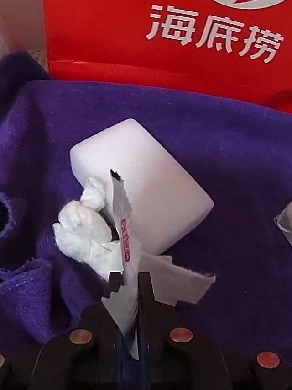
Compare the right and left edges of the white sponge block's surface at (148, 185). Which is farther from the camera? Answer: the right edge
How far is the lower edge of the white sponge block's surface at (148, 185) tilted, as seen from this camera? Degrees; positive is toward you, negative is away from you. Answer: 29
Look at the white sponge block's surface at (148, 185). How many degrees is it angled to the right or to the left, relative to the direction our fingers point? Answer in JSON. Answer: {"direction": "right", "degrees": 7}
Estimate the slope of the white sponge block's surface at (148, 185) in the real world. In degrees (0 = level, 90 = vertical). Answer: 2°
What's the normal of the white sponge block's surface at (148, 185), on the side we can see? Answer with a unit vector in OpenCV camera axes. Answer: [0.16, -0.45, -0.88]
